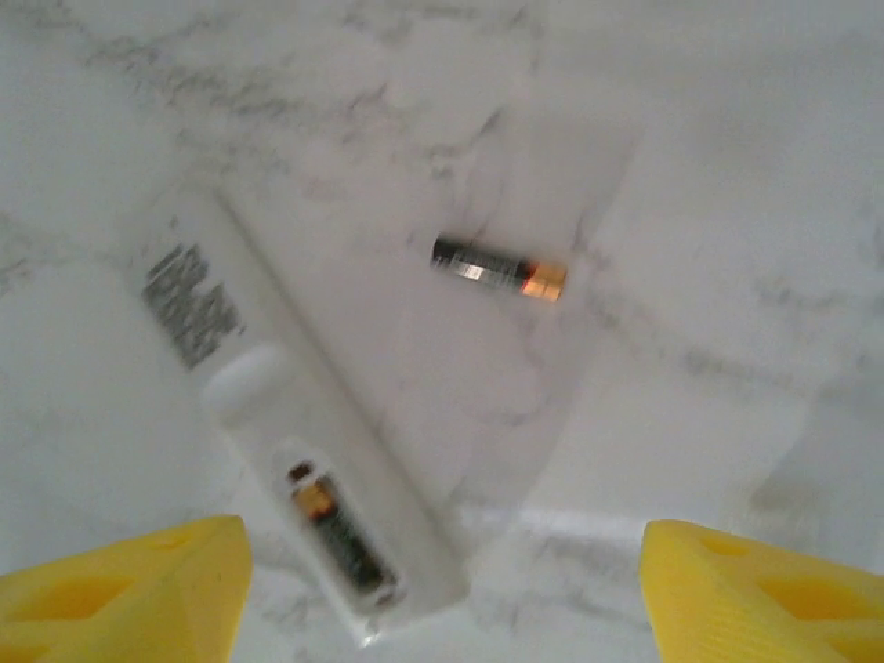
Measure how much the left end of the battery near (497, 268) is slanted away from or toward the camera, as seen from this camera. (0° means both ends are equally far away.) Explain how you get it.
Ends: left (432, 250); right (562, 286)
Axis, right to left (right, down, forward): [-0.93, -0.29, 0.22]
Result: Away from the camera by 9 deg

